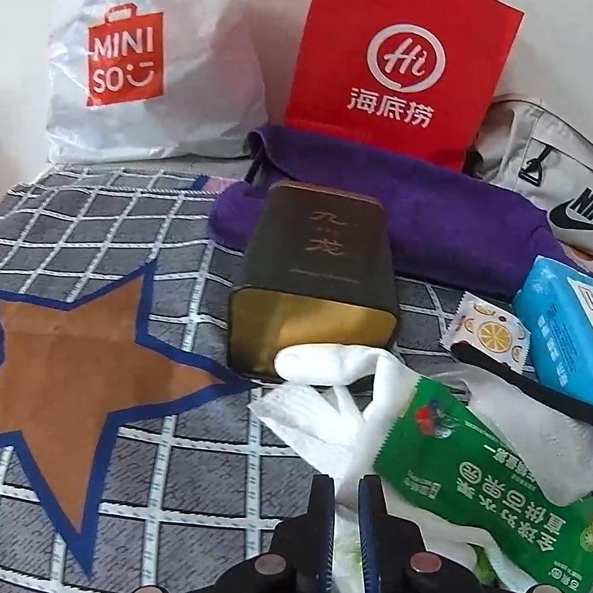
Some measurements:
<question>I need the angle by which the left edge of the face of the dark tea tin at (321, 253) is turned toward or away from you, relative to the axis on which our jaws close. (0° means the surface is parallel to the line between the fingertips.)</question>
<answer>12° toward.</answer>
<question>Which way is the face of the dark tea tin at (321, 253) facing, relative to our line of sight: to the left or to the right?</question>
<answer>Right.</answer>
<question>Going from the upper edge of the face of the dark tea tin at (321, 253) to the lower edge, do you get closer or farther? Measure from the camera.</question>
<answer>Closer.</answer>
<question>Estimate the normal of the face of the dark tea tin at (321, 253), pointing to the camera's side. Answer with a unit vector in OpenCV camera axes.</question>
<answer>(0.14, -0.75, -0.64)</answer>
